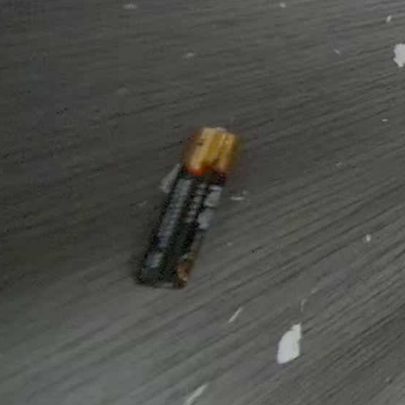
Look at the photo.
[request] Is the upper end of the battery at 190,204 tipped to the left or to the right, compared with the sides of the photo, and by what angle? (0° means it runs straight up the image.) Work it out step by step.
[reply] Ends: upper 219,127; lower 159,286
Result: right by 21°
